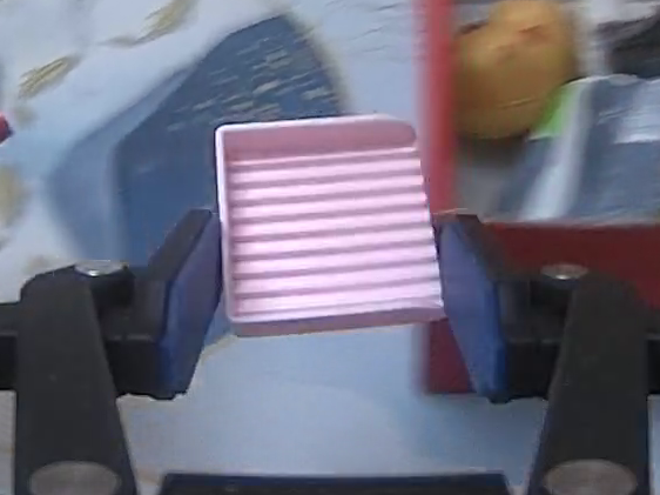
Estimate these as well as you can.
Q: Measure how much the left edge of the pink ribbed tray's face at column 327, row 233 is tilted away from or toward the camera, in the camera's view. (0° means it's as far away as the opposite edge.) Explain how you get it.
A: Normal (right, down, forward): (0.03, -0.38, -0.92)
Result: Toward the camera by 2 deg
